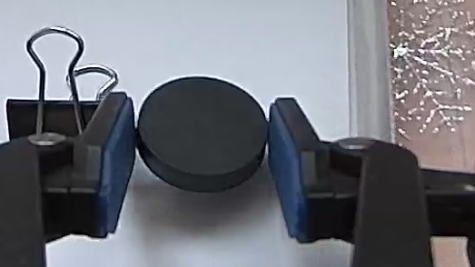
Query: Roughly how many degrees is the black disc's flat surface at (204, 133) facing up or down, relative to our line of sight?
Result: 33 degrees up
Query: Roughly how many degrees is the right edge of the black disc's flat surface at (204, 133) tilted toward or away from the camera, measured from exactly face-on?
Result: 3 degrees away from the camera
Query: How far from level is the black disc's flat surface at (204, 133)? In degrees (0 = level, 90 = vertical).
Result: 10 degrees
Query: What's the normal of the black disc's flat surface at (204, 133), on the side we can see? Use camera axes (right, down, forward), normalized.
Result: x=0.07, y=-0.54, z=-0.84
